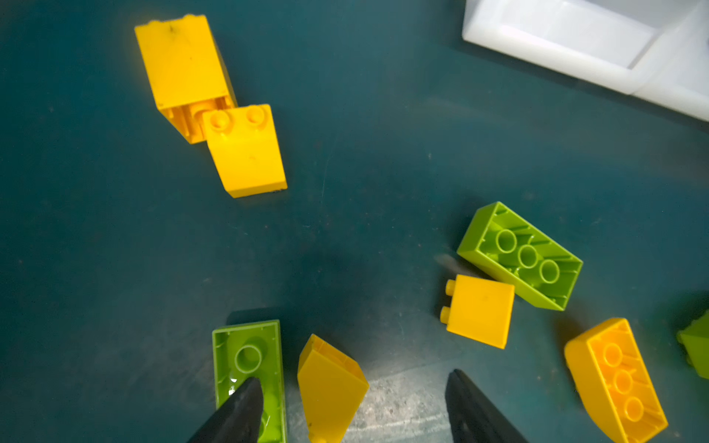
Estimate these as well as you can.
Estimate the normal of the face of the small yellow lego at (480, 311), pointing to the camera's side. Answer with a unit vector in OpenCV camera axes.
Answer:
x=-0.42, y=-0.31, z=-0.85
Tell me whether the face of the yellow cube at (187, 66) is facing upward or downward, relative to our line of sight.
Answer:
up
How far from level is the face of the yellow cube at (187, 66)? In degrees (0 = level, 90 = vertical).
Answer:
0°
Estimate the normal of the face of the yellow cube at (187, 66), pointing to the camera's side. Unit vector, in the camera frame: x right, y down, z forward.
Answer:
x=0.18, y=-0.17, z=-0.97
